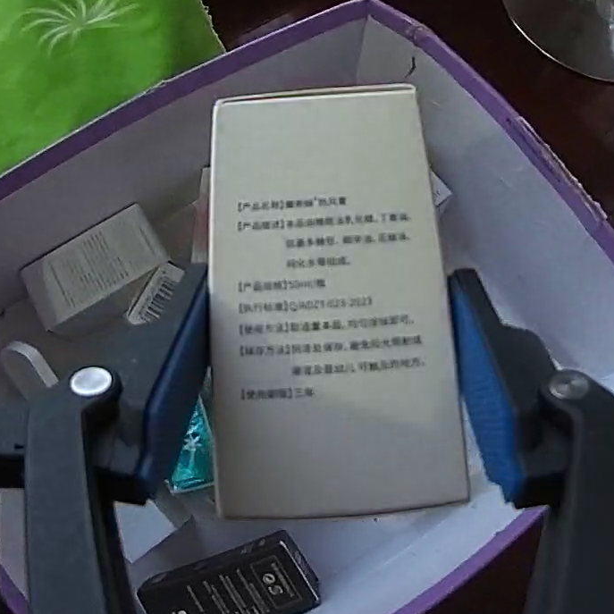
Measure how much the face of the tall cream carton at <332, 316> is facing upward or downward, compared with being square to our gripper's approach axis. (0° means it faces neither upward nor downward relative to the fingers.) 43° up.
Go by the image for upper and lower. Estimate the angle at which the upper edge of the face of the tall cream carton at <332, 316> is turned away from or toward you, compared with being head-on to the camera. 9° away.
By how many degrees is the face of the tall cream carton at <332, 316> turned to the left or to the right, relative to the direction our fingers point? 1° left.
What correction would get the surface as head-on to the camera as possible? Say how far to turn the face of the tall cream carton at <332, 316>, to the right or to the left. 0°.
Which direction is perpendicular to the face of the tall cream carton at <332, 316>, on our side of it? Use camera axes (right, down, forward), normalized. (-0.05, -0.18, -0.98)
